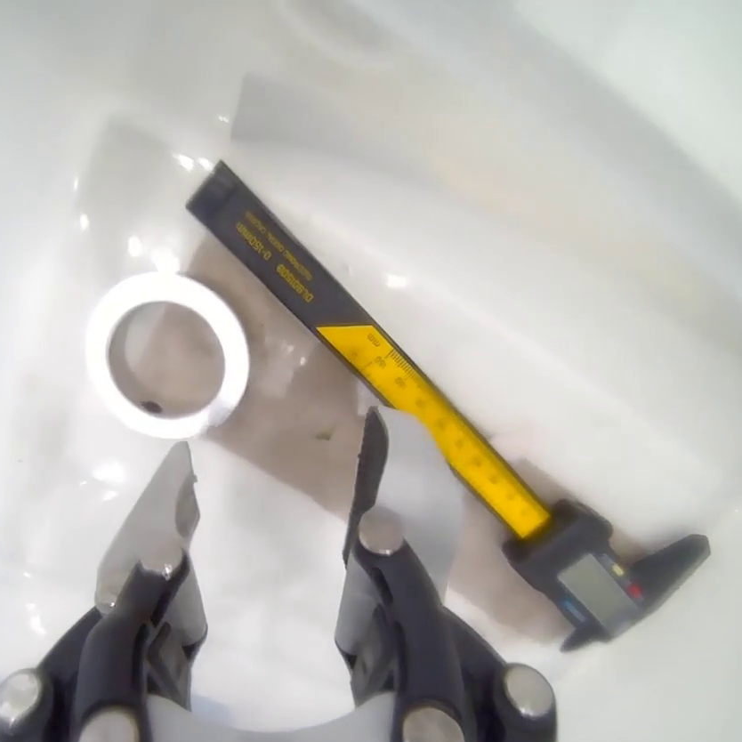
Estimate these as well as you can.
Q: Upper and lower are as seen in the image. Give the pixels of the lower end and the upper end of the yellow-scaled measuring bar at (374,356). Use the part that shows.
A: (542,528) and (201,185)
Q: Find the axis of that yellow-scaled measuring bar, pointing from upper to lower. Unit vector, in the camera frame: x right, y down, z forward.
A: x=0.69, y=0.68, z=0.27
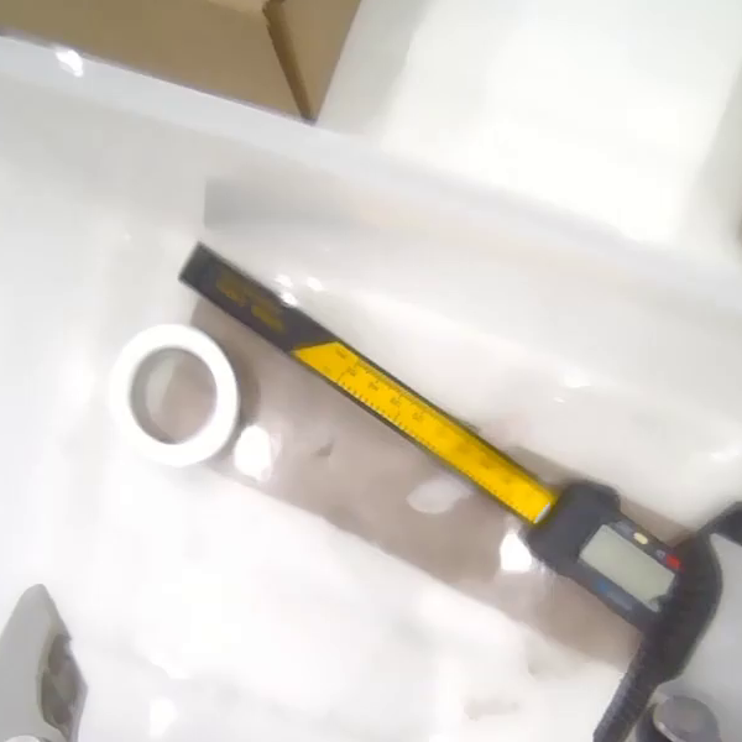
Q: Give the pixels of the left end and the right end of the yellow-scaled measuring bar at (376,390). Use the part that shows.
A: (188,259) and (547,511)
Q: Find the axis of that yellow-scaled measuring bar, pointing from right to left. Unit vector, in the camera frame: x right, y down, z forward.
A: x=-0.82, y=-0.56, z=0.15
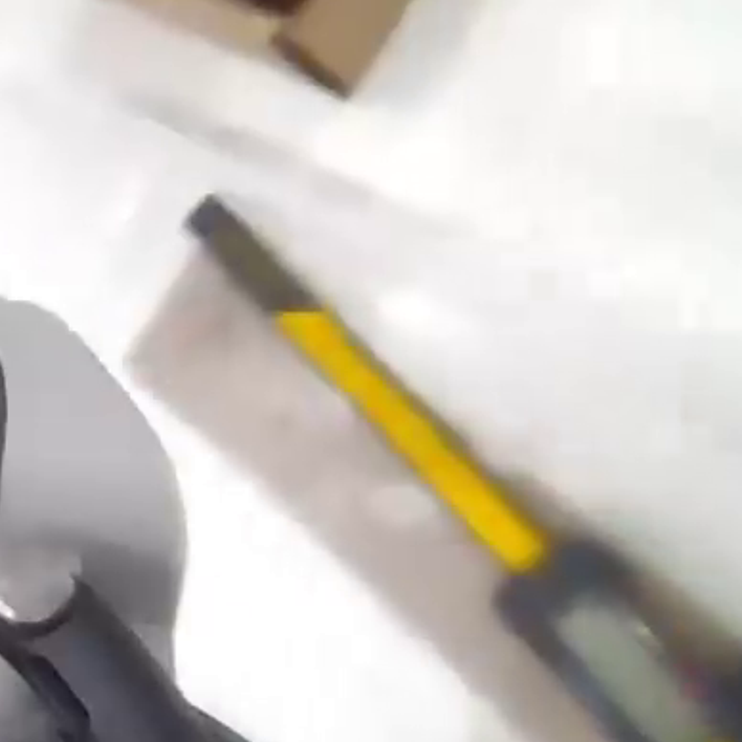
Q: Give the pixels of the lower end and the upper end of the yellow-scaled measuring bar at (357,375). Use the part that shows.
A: (535,566) and (197,207)
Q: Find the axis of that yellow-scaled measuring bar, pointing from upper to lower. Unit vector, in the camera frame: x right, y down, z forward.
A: x=0.64, y=0.72, z=-0.26
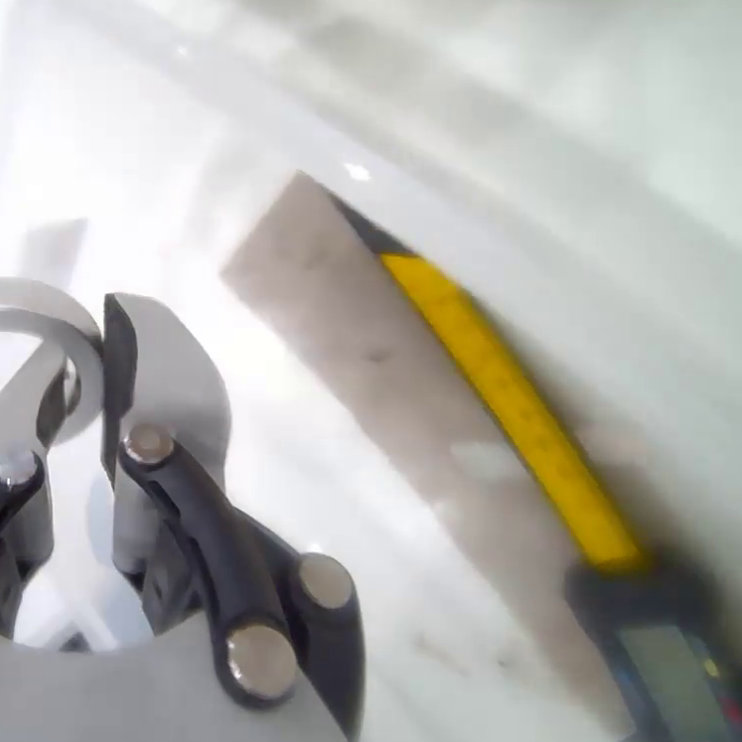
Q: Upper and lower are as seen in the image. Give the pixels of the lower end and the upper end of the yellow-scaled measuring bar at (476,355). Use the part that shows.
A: (630,573) and (344,188)
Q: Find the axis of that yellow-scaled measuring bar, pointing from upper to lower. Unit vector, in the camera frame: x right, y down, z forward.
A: x=0.54, y=0.84, z=0.08
